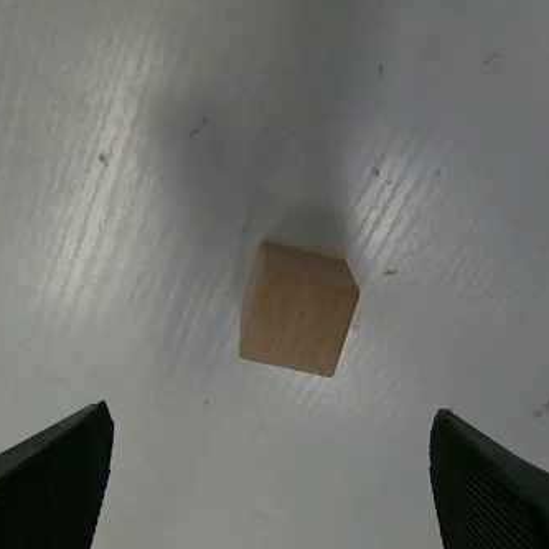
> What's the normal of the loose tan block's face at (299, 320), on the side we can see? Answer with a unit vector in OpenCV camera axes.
(0.02, 0.32, -0.95)
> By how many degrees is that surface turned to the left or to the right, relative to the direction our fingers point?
To the right by 4°
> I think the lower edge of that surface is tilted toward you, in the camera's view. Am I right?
No
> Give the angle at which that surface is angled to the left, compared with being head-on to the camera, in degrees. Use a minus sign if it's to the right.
-3
